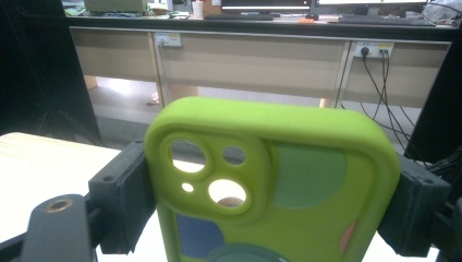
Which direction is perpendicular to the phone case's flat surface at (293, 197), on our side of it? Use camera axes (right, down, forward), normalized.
x=-0.17, y=0.39, z=-0.90
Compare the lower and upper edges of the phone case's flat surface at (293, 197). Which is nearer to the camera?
the upper edge
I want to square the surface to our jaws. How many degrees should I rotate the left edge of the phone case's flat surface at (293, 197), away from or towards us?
turn it towards us by 10 deg
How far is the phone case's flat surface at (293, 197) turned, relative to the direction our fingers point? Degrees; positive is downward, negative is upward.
6
